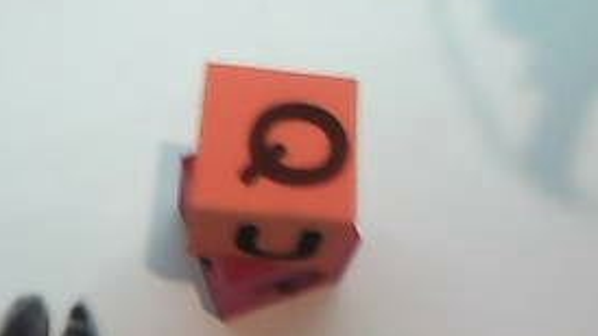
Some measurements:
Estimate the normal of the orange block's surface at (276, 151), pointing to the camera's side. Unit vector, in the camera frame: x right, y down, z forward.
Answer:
x=0.11, y=-0.37, z=-0.92
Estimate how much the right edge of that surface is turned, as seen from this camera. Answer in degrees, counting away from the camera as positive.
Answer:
5
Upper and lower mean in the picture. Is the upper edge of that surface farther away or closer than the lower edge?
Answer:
farther away
